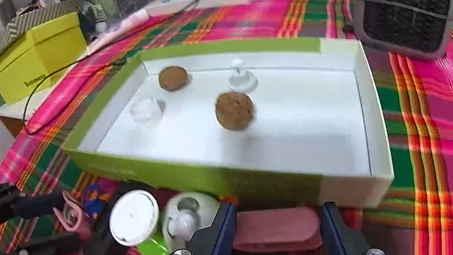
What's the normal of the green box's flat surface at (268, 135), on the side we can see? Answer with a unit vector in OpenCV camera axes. [-0.23, -0.67, -0.70]
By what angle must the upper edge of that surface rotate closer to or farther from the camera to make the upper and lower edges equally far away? Turn it closer to the camera by 41 degrees
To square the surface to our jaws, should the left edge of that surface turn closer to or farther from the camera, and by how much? Turn it closer to the camera by 5 degrees
